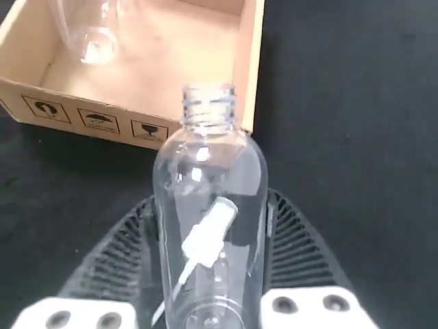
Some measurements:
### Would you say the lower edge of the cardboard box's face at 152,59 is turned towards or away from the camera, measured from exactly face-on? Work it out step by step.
Normal (right, down, forward): (0.16, -0.38, -0.91)
Result: towards

